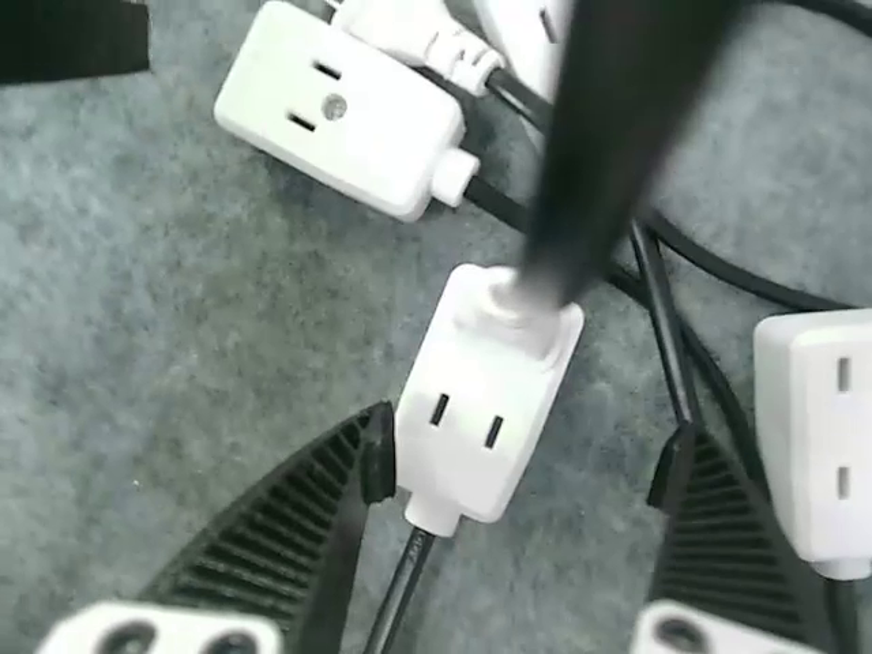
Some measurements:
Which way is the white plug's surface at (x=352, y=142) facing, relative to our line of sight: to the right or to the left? Left.
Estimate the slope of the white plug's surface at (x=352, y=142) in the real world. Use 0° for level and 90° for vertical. 3 deg.
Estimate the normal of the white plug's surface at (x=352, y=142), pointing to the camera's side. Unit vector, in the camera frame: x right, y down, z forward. x=-0.11, y=0.01, z=-0.99
